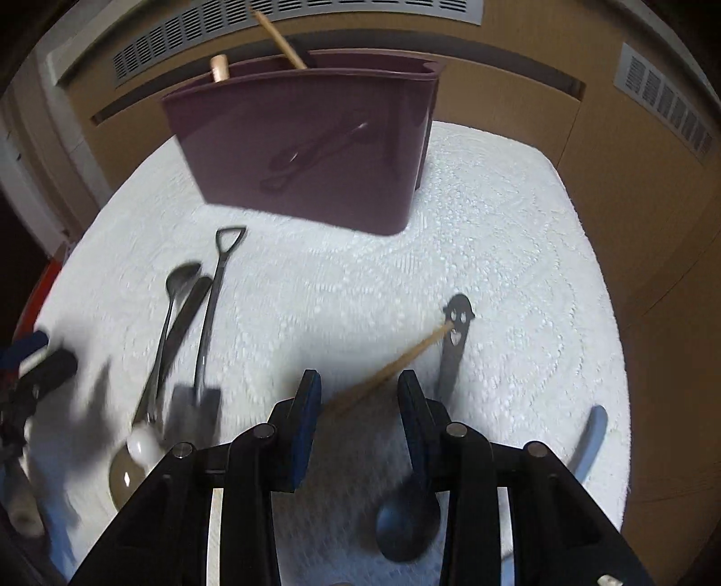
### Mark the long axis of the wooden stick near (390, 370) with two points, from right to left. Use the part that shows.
(453, 323) and (324, 414)

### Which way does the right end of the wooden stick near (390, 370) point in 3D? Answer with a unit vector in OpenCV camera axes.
(0.82, -0.49, 0.31)

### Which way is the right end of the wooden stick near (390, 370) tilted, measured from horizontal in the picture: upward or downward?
up

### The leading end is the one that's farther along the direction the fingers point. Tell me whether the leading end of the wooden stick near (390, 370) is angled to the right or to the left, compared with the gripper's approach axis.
right

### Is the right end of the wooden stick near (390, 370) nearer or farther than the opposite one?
farther

